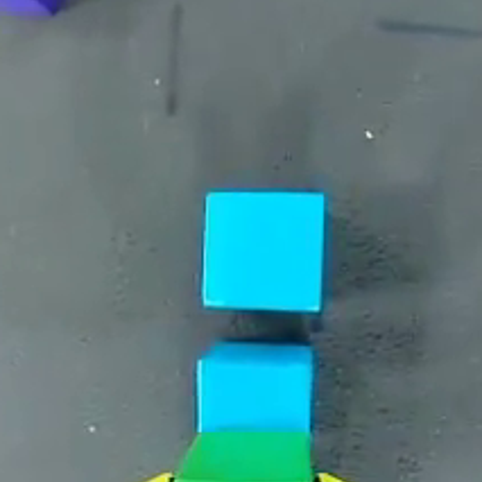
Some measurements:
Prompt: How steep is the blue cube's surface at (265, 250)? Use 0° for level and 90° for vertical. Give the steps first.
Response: Normal (right, down, forward): (-0.17, -0.03, -0.99)
Up: (-0.17, -0.04, -0.98)
Result: 1 degree.

